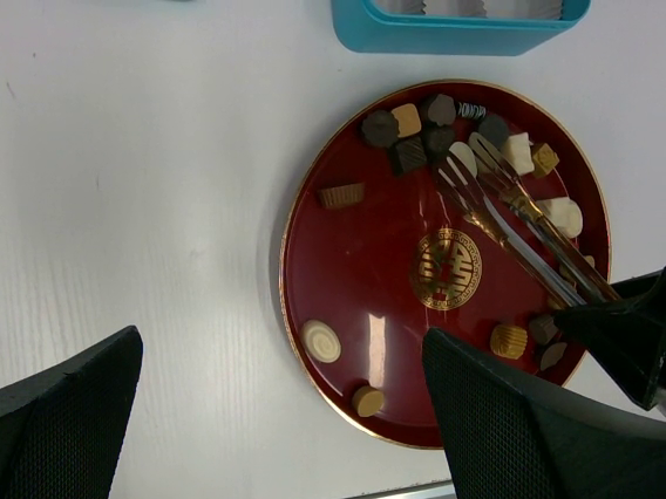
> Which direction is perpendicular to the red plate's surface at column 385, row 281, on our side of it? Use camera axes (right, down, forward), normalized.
[0.32, 0.04, -0.95]
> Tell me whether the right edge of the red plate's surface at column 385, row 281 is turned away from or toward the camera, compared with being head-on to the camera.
away
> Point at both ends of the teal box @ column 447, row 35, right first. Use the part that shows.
column 580, row 39 and column 330, row 33
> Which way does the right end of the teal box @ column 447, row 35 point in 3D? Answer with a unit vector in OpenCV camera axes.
[0.96, -0.07, 0.29]
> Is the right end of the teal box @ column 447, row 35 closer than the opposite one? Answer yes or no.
no
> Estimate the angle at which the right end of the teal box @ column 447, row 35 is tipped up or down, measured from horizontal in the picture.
1 deg down
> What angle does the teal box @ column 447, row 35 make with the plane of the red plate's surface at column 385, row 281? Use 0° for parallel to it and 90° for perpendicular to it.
2 deg
